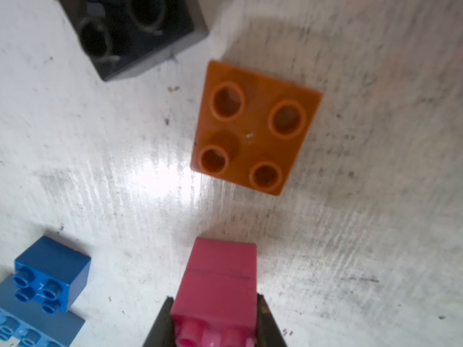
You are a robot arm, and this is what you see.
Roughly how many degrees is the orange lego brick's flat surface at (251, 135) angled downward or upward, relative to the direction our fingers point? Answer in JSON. {"direction": "down", "degrees": 1}
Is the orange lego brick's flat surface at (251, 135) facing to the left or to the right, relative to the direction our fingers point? left
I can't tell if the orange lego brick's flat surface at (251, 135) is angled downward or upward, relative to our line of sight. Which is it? down
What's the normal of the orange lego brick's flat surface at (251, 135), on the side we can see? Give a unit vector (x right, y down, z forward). (-0.09, 0.39, -0.92)
